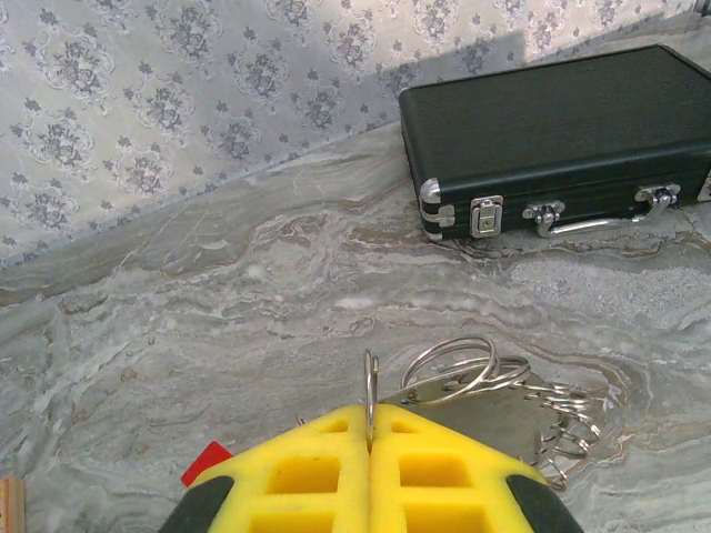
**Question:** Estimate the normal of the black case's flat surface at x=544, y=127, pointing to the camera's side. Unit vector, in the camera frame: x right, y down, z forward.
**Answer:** [-0.17, -0.68, -0.72]

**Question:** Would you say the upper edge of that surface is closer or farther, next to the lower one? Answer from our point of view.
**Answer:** farther

